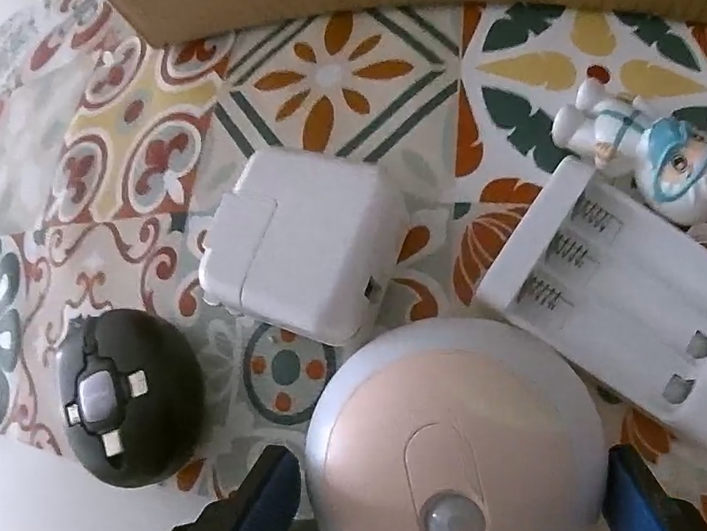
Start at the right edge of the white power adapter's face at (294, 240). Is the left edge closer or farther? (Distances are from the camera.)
Farther.

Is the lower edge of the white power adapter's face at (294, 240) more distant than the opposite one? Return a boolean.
False

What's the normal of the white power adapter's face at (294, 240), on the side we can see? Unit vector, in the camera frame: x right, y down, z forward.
(-0.26, -0.29, -0.92)

